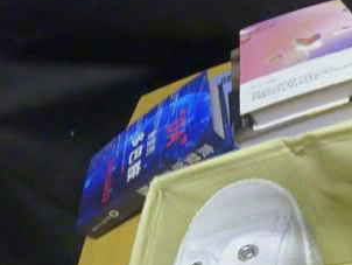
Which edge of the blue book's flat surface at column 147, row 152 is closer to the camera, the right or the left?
right
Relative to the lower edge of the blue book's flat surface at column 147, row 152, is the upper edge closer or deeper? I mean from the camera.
deeper
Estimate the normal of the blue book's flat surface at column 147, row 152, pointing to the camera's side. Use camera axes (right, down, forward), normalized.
[-0.70, -0.56, -0.45]
